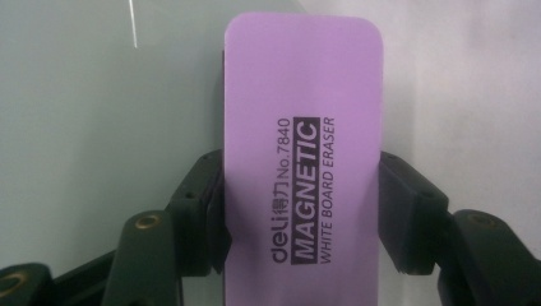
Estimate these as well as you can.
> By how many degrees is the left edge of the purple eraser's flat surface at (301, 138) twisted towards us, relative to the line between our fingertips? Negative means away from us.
-1
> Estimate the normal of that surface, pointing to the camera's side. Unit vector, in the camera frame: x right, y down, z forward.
[-0.01, 0.09, -1.00]
